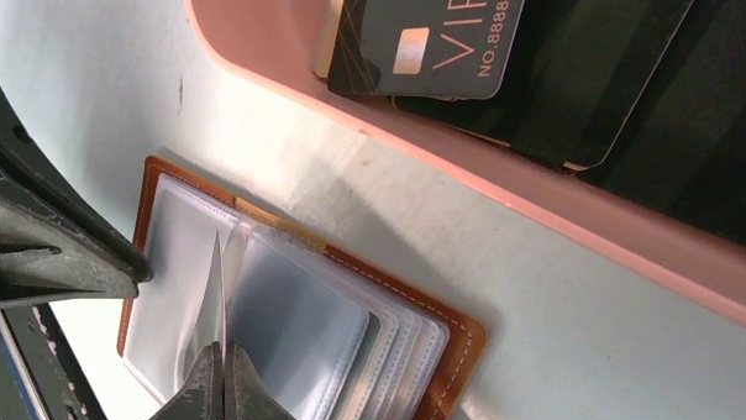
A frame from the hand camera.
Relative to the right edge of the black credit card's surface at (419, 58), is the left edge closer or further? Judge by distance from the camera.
further
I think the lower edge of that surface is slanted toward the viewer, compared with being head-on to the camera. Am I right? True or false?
true
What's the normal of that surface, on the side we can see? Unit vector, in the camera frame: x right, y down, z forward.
x=-0.62, y=-0.08, z=-0.78
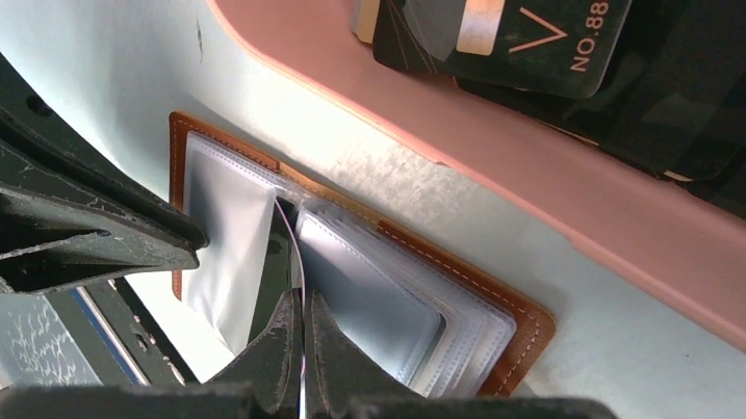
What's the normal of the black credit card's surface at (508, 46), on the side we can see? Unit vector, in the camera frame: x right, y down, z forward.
x=-0.63, y=0.20, z=-0.75
